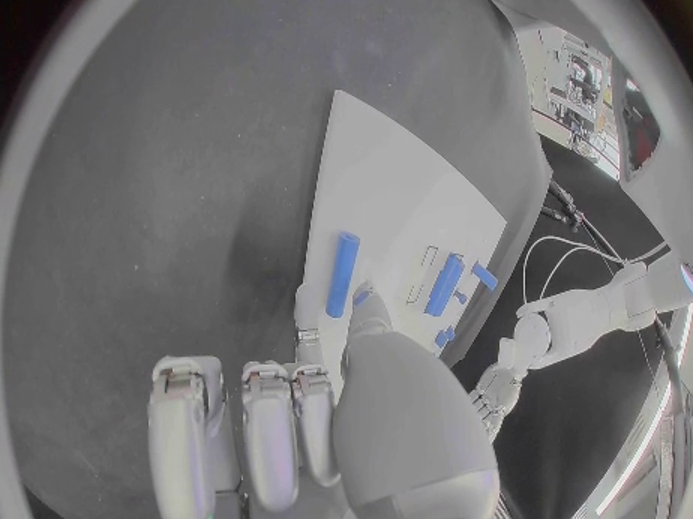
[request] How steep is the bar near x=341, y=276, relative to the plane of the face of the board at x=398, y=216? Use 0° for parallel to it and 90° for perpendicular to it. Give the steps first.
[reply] Ends: upper x=351, y=234; lower x=332, y=317
Axis, lower to upper (right, down, forward): [0.25, -0.89, -0.39]
Other normal: [0.54, 0.41, -0.74]
Result: 4 deg
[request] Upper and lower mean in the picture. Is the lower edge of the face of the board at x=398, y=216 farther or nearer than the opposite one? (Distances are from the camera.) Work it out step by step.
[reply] Normal (right, down, forward): [0.54, 0.41, -0.74]
Result: Farther
